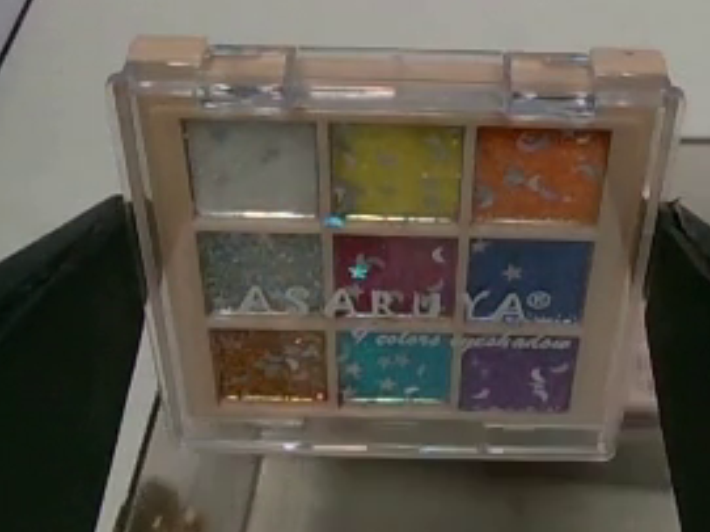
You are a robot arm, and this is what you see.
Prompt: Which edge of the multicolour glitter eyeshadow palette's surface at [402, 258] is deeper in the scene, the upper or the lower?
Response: the lower edge

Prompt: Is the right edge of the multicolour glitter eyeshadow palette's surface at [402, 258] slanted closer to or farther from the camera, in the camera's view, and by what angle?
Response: 2 degrees closer to the camera

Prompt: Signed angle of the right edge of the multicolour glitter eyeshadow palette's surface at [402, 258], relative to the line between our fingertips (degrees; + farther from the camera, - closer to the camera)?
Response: 1

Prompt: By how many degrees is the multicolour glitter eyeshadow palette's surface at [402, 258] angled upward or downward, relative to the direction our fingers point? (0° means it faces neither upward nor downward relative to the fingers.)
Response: 21 degrees upward

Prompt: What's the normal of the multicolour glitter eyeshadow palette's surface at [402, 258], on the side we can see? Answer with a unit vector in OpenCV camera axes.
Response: [-0.06, 0.62, -0.78]

